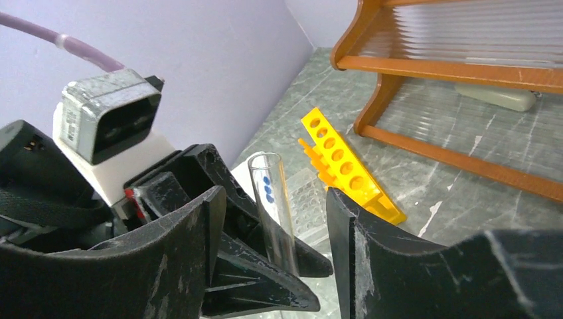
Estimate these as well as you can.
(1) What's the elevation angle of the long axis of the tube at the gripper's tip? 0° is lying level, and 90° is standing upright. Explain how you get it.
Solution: Ends: upper (263, 152); lower (286, 277)
Axis, lower to upper (right, down, forward): [-0.16, -0.95, -0.27]
Up: [-0.60, -0.49, -0.63]
Result: 47°
